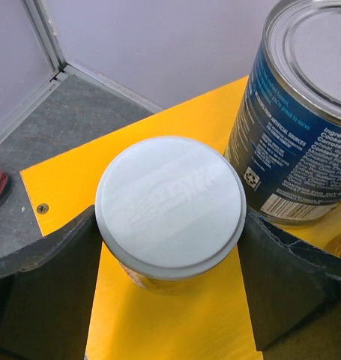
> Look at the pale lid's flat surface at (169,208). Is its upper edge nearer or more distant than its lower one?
more distant
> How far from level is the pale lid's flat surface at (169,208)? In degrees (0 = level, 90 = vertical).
6°
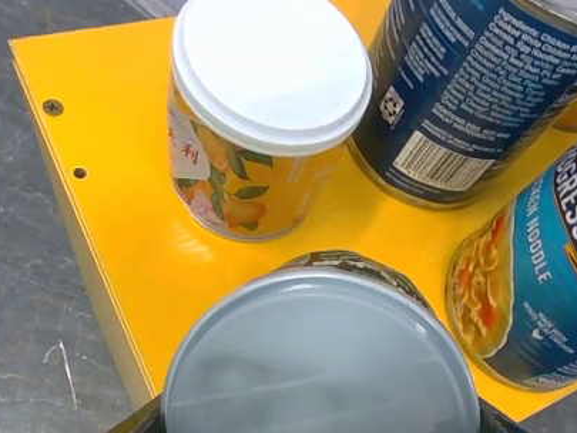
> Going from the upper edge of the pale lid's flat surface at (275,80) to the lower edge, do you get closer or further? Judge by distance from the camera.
closer
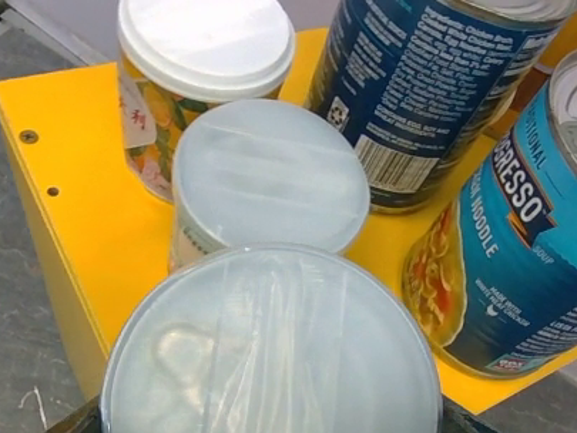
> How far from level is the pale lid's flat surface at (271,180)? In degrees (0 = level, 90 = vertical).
3°
